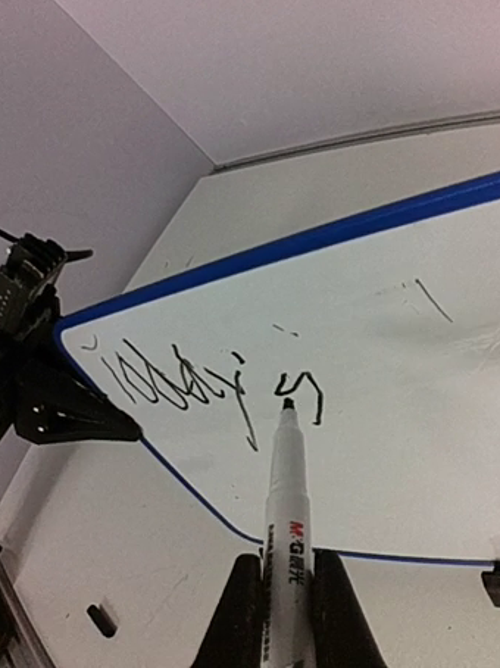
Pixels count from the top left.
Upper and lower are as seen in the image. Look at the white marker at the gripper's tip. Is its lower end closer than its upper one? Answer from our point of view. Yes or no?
yes

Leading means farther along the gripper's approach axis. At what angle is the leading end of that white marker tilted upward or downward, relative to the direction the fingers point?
downward by 2 degrees

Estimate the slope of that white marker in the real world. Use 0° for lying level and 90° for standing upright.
19 degrees

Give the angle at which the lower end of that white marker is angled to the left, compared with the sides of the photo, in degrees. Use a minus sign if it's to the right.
1

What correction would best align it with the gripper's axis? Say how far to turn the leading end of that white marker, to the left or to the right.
turn it to the left by 1 degree

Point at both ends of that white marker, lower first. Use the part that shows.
(286,667) and (290,399)

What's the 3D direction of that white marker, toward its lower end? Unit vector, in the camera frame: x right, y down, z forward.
(-0.08, 0.44, -0.90)

